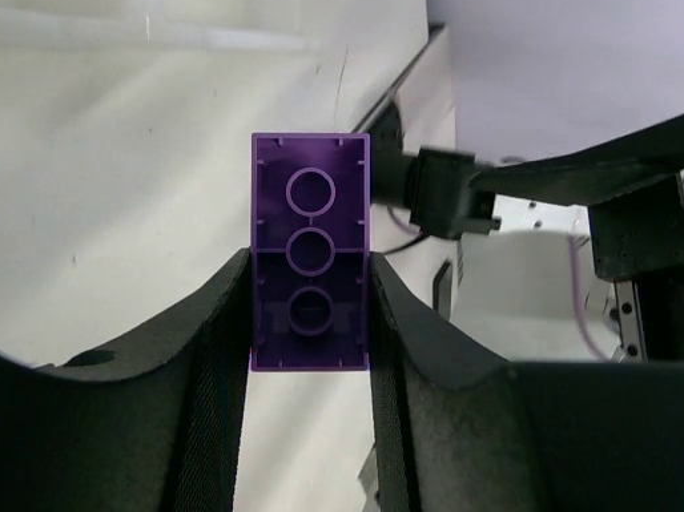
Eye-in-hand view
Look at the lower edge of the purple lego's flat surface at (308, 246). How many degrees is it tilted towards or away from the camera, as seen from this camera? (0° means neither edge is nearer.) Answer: away from the camera by 3 degrees
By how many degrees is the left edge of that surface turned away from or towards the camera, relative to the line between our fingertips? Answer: towards the camera by 1 degree
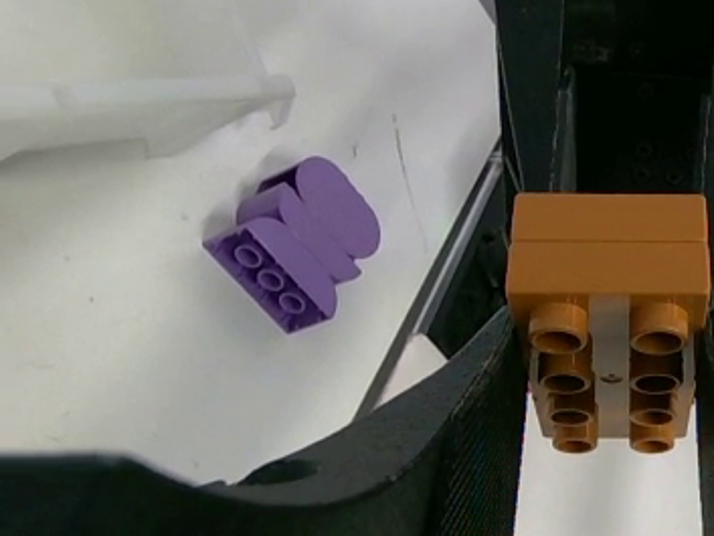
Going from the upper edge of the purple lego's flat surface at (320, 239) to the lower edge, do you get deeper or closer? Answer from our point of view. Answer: closer
